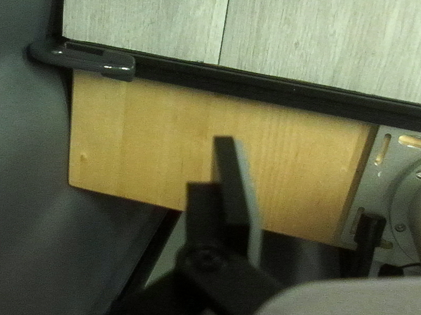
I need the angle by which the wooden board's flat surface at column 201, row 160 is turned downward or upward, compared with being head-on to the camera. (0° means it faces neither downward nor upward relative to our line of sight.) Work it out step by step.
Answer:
Normal (right, down, forward): x=-0.21, y=0.35, z=-0.91
Result: 22° downward
